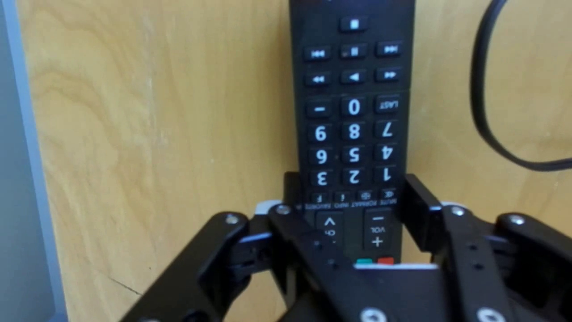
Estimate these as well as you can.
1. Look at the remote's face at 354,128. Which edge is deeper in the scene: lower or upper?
the lower edge
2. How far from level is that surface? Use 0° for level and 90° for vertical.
2 deg
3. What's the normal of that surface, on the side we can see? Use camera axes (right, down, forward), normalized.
x=-0.08, y=0.31, z=-0.95
